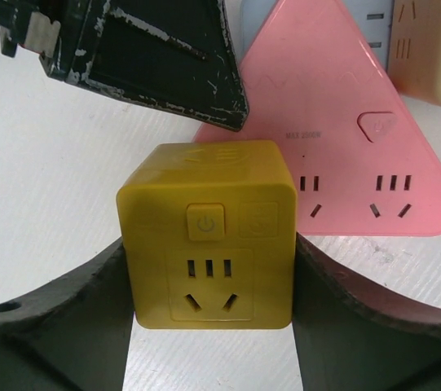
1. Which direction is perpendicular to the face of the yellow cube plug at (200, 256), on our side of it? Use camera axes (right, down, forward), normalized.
[-0.04, 0.36, -0.93]
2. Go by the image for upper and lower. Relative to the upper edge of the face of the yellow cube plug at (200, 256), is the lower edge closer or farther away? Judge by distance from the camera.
Farther away.
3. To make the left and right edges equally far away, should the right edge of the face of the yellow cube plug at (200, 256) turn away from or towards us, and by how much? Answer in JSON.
{"turn": "away", "degrees": 6}
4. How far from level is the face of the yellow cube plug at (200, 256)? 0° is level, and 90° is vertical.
16 degrees.
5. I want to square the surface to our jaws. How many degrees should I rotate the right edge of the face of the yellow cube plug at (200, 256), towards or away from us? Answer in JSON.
{"turn": "away", "degrees": 3}
